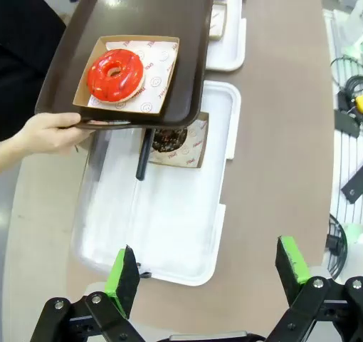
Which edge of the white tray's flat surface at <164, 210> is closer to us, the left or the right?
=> the right edge
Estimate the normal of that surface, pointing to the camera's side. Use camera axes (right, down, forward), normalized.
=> x=-0.14, y=-0.20, z=-0.97
